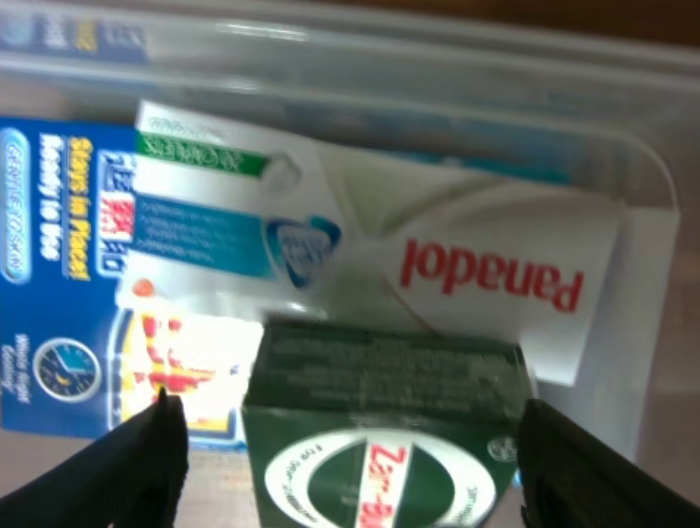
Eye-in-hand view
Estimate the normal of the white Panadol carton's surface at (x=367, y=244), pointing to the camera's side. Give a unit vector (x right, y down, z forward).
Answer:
[0.00, 0.12, -0.99]
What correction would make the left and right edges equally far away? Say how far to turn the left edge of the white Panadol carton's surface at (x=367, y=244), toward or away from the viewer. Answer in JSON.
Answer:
{"turn": "away", "degrees": 2}
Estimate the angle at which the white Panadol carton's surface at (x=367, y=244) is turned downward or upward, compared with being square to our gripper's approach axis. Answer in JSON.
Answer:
{"direction": "up", "degrees": 18}
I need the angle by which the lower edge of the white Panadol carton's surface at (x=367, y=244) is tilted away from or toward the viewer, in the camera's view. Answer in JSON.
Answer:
{"direction": "away", "degrees": 5}
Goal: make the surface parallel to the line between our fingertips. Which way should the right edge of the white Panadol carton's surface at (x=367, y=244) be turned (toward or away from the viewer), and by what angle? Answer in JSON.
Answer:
{"turn": "toward", "degrees": 1}
